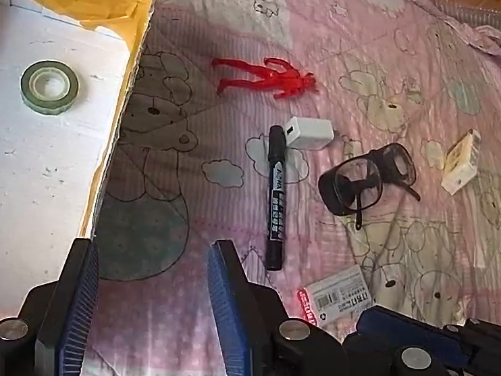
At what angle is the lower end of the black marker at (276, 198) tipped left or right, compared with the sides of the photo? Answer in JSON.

{"direction": "left", "degrees": 1}

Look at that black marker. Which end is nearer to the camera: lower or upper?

lower

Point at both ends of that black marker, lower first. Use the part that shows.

(274, 271) and (276, 125)

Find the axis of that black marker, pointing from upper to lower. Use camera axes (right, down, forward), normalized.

x=-0.03, y=0.92, z=-0.40

